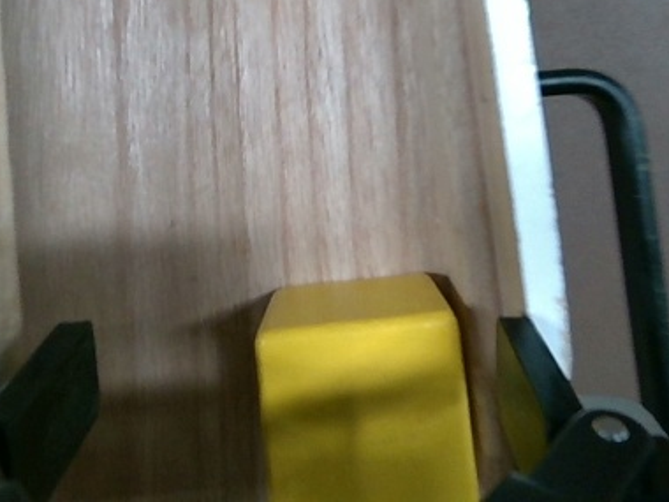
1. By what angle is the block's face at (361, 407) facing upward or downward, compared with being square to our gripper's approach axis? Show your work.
Normal (right, down, forward): [-0.07, 0.17, -0.98]
Fingers: [0.00, -0.35, 0.94]
Result: 11 degrees up
